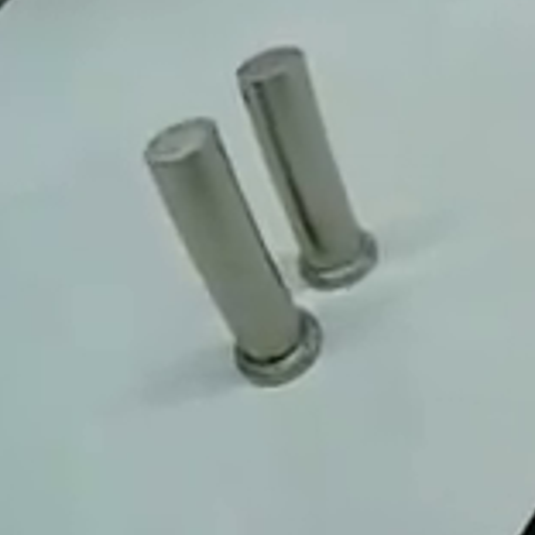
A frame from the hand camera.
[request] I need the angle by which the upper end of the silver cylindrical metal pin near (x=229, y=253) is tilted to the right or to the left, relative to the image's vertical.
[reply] 26 deg to the left
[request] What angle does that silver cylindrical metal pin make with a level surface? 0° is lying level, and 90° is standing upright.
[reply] 88 deg
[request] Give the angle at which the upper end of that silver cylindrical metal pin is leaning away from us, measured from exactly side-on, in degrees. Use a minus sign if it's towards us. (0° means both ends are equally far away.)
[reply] -31
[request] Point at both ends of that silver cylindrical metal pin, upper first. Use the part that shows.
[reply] (x=174, y=124) and (x=296, y=375)
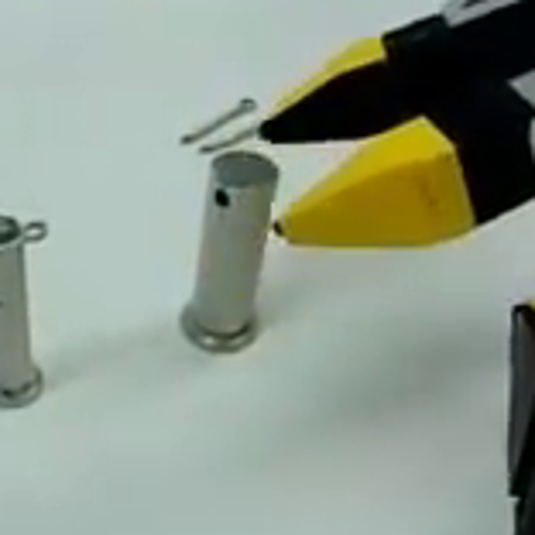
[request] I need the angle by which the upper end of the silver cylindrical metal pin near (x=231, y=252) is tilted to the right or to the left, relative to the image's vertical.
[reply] 9 deg to the right
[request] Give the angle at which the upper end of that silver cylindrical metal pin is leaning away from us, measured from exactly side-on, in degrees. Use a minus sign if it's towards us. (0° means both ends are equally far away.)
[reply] -42
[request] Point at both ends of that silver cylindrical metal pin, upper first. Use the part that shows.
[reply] (x=246, y=151) and (x=214, y=352)
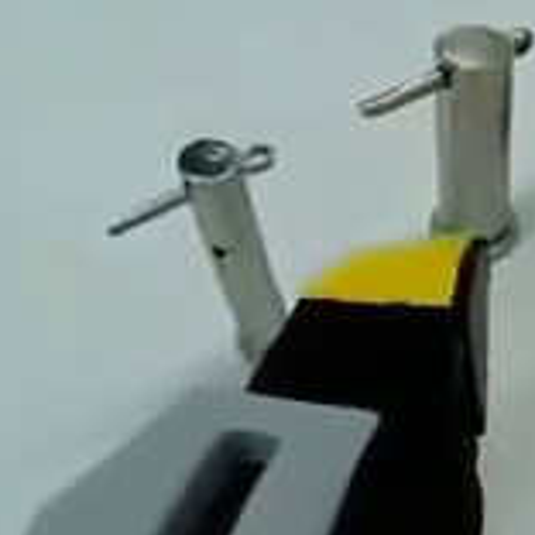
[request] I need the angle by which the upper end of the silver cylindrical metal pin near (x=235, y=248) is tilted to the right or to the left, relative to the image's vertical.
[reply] 17 deg to the left
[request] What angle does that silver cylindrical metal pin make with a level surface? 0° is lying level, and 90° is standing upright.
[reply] 89 deg
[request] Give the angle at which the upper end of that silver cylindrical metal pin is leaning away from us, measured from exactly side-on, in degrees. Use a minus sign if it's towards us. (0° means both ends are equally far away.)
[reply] -48
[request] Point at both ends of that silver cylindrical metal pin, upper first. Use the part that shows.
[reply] (x=205, y=140) and (x=272, y=354)
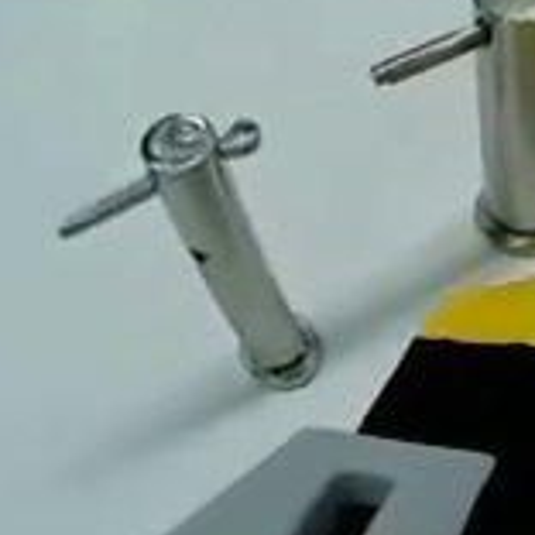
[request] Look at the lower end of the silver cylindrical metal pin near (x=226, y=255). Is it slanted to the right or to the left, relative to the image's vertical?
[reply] to the right
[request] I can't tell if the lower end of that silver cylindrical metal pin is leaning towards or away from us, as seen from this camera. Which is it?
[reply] away from us
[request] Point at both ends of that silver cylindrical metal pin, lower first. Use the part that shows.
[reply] (x=301, y=386) and (x=166, y=116)
